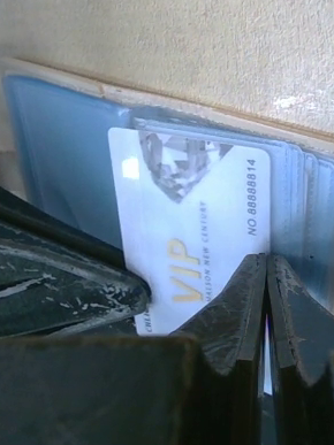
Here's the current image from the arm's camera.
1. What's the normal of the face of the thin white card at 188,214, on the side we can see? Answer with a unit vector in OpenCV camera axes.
x=-0.54, y=0.42, z=-0.73
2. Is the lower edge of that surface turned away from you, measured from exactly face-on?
Yep
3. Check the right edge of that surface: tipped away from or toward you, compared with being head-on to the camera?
Toward
